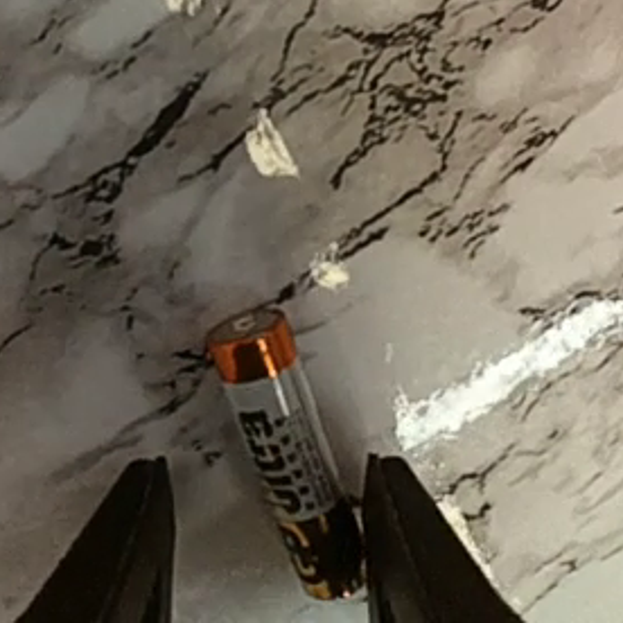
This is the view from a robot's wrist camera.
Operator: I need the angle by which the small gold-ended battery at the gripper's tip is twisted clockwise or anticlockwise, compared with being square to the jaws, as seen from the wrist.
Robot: 17° anticlockwise
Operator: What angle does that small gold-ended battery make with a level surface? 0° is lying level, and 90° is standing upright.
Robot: 1°
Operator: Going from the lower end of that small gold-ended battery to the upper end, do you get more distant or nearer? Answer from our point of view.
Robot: nearer
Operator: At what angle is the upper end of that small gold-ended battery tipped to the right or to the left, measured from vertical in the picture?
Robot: 20° to the left
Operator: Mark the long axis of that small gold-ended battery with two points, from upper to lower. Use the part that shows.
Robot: [241, 314] and [344, 597]
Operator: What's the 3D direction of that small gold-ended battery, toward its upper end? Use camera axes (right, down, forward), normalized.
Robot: [-0.29, -0.89, -0.34]
